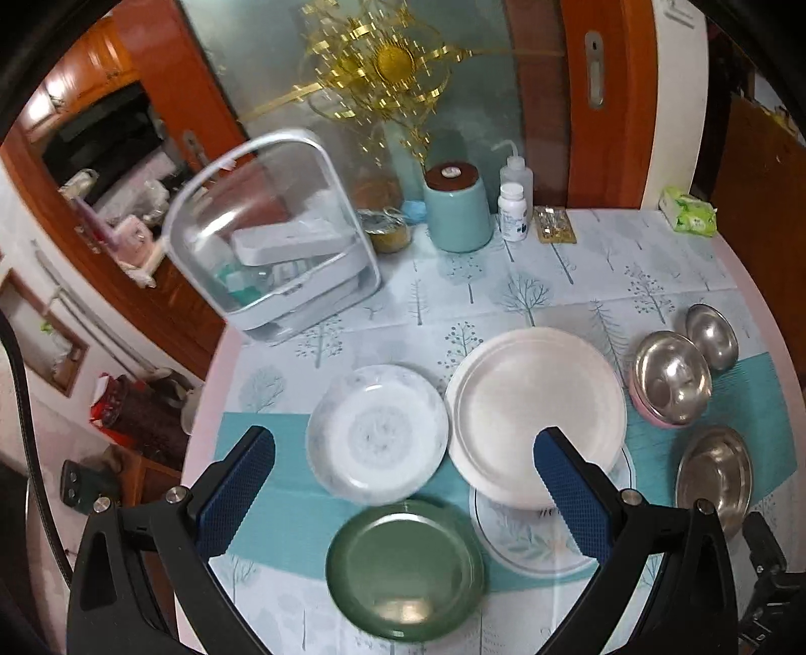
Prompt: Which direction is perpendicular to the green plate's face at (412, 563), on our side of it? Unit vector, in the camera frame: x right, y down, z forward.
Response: [-0.24, -0.57, -0.79]

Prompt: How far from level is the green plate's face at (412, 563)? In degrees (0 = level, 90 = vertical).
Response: 0 degrees

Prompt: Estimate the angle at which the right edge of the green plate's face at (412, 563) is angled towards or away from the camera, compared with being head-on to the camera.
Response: 12 degrees towards

